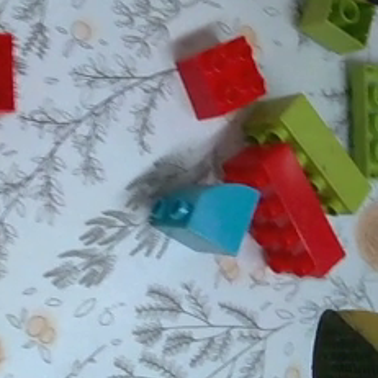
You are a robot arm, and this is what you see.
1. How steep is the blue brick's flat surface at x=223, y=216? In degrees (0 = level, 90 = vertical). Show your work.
Normal (right, down, forward): [0.52, 0.00, -0.85]
Up: [0.54, -0.02, -0.84]
Result: 2°
